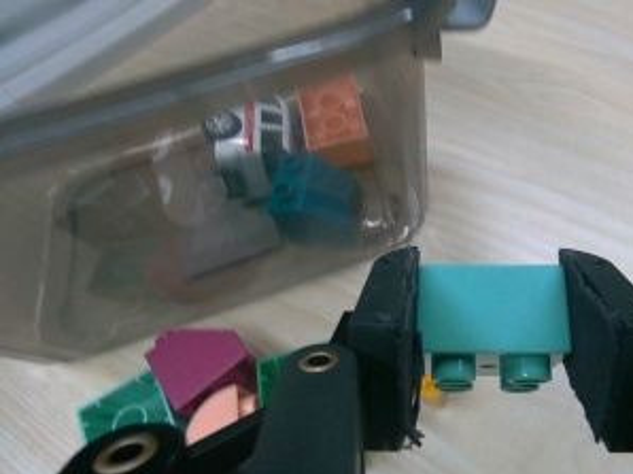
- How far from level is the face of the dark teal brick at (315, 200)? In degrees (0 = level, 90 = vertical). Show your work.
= Normal (right, down, forward): x=0.23, y=0.83, z=-0.51
Up: x=-0.30, y=-0.52, z=-0.80
Result: 85°
